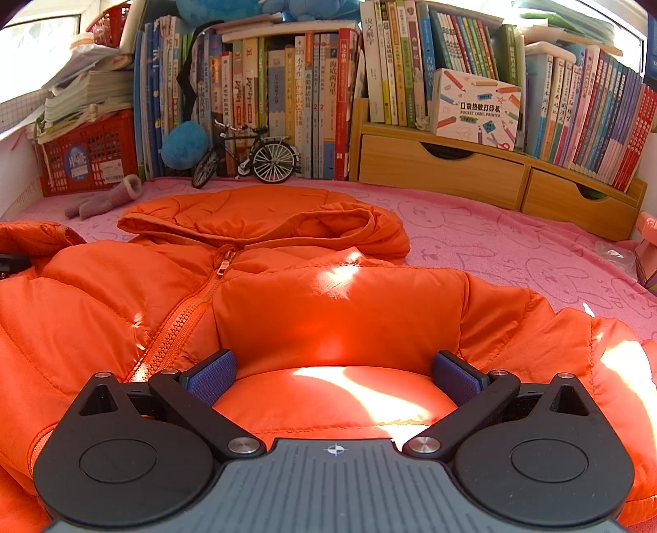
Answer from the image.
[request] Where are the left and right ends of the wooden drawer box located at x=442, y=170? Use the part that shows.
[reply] x=359, y=157 and x=524, y=190
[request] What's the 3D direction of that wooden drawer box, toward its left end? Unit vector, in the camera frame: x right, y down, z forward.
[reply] (-0.98, -0.15, 0.14)
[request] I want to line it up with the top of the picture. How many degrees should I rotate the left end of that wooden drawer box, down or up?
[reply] Turn it down by 11 degrees
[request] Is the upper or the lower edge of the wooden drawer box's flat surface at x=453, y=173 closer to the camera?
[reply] The upper edge
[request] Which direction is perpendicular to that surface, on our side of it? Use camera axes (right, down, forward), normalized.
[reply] (-0.19, 0.45, -0.87)
